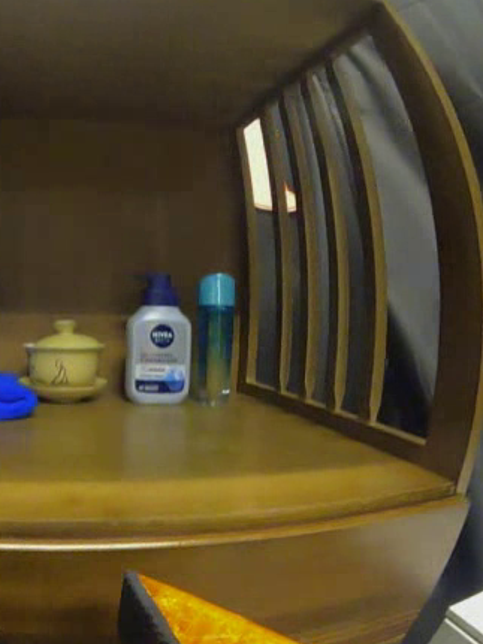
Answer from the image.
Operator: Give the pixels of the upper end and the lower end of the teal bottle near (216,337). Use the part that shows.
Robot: (215,272) and (214,403)
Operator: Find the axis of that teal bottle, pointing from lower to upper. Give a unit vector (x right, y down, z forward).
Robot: [0.02, -1.00, -0.05]
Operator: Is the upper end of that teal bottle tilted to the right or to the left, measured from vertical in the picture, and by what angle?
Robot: 1° right
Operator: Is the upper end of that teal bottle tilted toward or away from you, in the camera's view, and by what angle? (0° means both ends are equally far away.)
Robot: 5° toward
